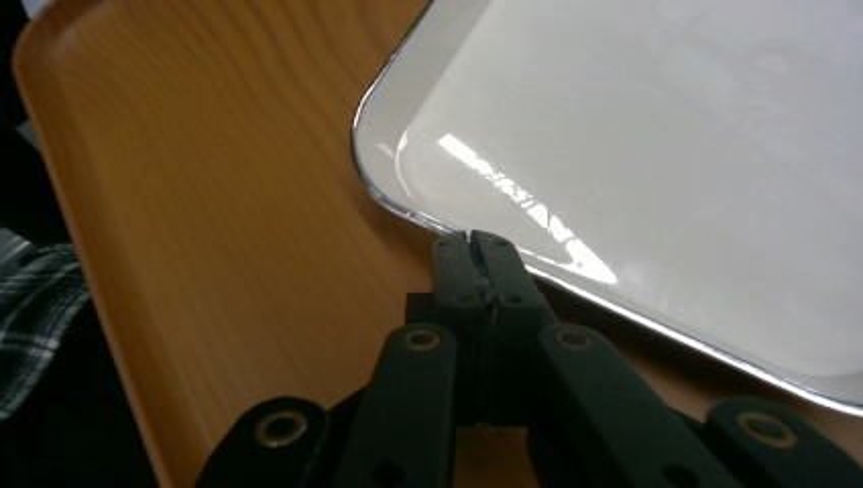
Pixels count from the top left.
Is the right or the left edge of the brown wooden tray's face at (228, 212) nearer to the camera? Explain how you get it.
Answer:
Normal (right, down, forward): [-0.20, -0.36, -0.91]
Result: right
